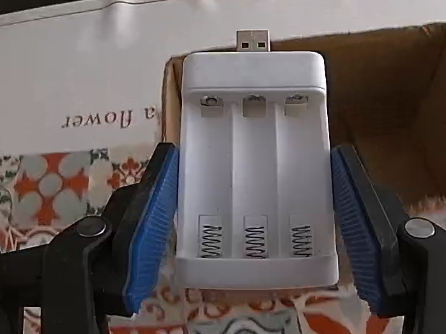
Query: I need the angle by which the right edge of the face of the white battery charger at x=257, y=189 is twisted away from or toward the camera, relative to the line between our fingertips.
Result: 1 deg toward the camera
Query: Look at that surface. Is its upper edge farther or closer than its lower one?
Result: farther
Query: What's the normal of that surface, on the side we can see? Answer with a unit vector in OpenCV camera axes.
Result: [-0.08, -0.25, -0.96]
